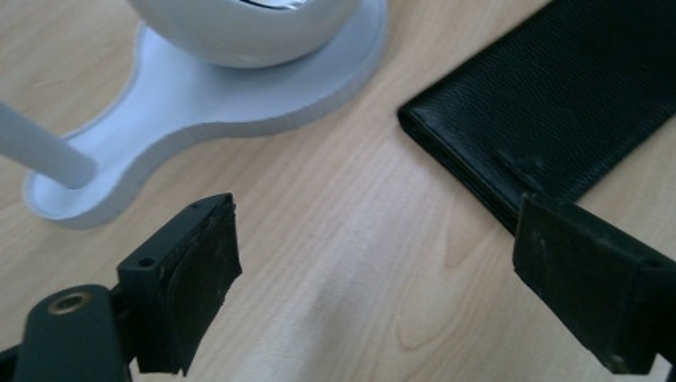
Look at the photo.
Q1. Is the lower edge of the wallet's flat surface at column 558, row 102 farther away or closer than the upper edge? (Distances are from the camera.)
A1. Closer.

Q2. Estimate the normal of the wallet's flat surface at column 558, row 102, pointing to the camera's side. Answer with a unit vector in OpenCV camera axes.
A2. (-0.03, -0.33, -0.94)

